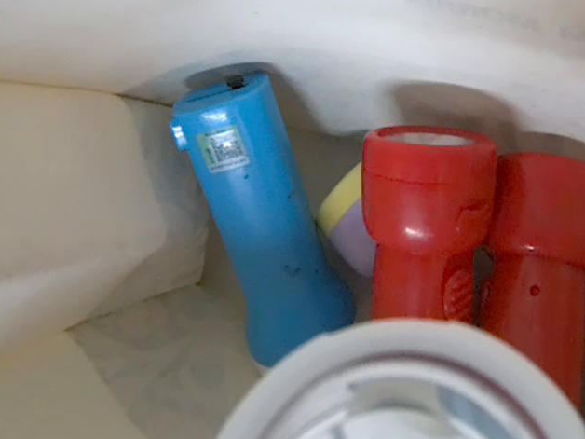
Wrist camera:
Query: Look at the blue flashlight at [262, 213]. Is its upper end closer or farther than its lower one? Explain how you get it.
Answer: Ends: upper [216, 81]; lower [309, 347]
Axis, lower to upper (right, down, forward): [-0.32, -0.85, -0.41]
Result: Closer.
